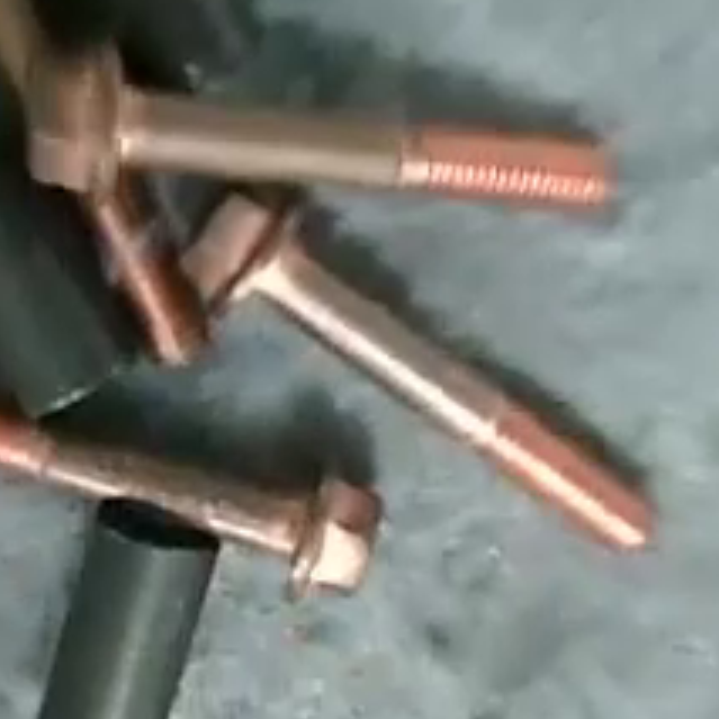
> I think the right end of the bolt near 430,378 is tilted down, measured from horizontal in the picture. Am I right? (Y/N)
Y
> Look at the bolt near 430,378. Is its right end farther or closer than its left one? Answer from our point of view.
farther
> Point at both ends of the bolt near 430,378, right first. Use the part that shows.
650,536 and 210,220
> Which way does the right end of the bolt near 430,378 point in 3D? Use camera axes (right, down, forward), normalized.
x=0.80, y=0.57, z=0.20
